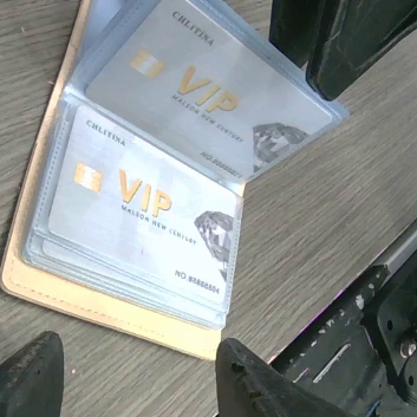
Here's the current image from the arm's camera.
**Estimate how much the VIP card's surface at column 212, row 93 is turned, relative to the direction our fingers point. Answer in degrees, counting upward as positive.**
-14

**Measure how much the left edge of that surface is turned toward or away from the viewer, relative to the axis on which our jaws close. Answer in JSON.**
{"direction": "away", "degrees": 7}

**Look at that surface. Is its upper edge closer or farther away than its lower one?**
closer

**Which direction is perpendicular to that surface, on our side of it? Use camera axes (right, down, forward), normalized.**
(-0.07, 0.81, -0.58)

